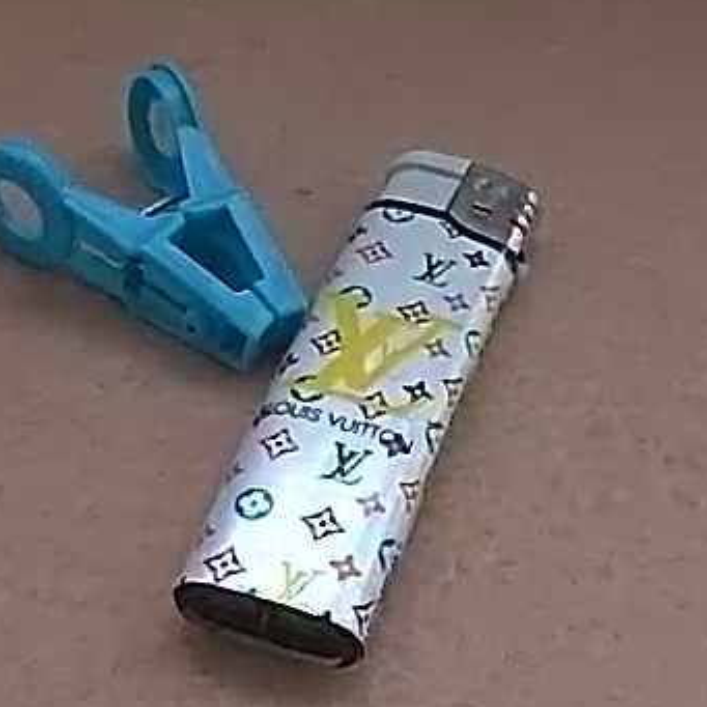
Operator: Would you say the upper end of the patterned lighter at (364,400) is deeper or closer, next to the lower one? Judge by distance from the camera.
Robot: Deeper.
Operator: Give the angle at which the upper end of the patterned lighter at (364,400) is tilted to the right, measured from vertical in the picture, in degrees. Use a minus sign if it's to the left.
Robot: 24
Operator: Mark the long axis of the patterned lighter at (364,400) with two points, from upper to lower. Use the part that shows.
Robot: (475,160) and (262,646)
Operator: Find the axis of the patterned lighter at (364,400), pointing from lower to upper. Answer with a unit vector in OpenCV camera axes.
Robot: x=0.31, y=-0.70, z=0.64
